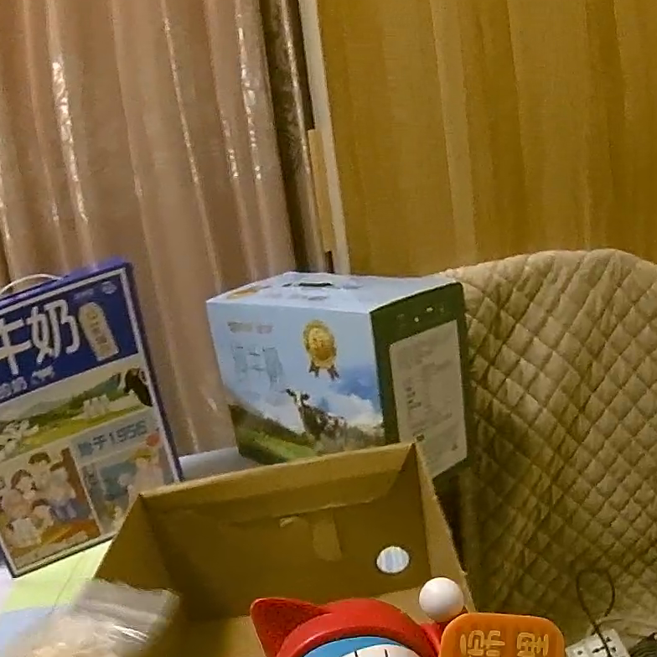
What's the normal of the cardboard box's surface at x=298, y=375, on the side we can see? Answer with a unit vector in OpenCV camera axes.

(-0.75, 0.25, -0.62)

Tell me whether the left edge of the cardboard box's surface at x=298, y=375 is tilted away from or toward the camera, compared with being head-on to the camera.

away

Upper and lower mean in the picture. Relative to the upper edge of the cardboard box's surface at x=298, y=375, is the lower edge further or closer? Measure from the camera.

further

